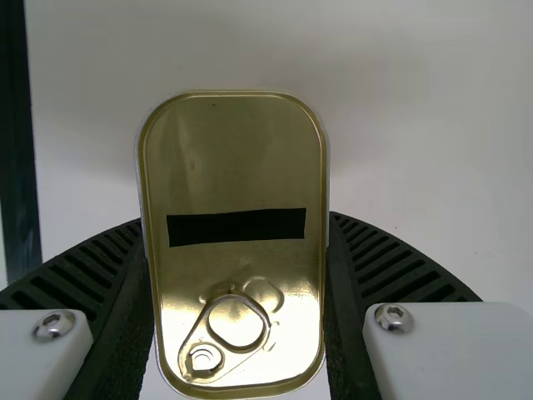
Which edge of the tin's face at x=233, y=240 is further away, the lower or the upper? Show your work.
Normal (right, down, forward): (0.12, 0.10, -0.99)
Result: lower

